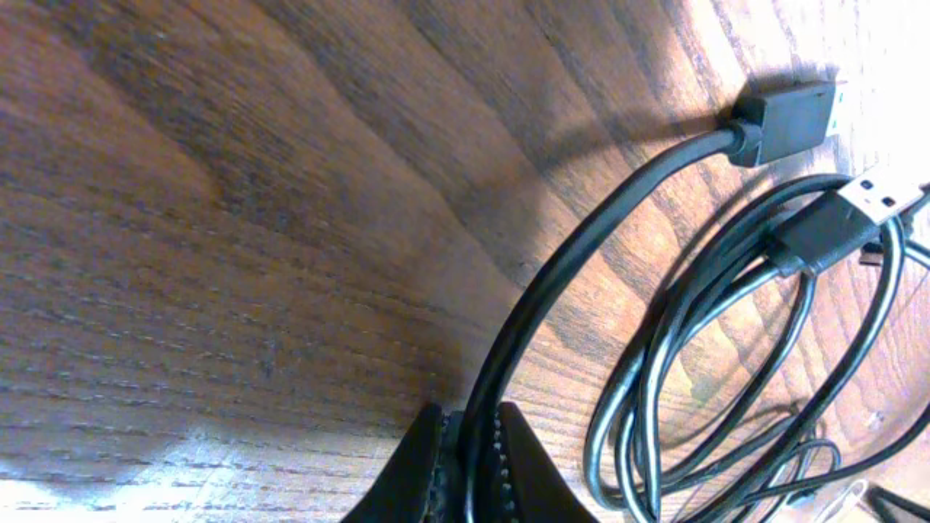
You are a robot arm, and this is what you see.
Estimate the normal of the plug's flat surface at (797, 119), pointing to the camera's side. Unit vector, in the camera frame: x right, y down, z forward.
[0.52, 0.41, -0.75]

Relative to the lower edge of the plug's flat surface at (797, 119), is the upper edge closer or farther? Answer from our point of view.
Closer

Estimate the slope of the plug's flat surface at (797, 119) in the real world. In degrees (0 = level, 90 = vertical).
3 deg

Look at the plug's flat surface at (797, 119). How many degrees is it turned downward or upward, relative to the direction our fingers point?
Downward by 2 deg

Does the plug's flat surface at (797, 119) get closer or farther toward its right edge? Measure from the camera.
Farther

